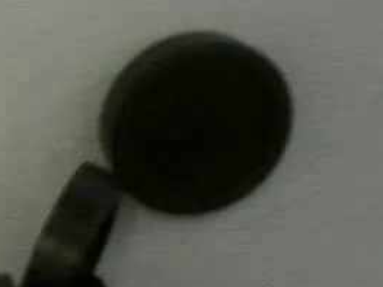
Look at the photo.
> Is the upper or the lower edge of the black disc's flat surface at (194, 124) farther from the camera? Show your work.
Normal (right, down, forward): (0.37, 0.35, -0.86)
Result: the lower edge
